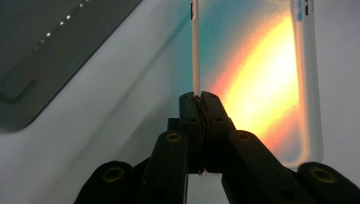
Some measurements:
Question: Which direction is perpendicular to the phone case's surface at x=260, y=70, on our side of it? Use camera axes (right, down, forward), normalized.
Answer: [0.03, -0.18, -0.98]

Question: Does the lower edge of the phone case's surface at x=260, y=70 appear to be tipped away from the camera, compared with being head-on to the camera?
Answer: No

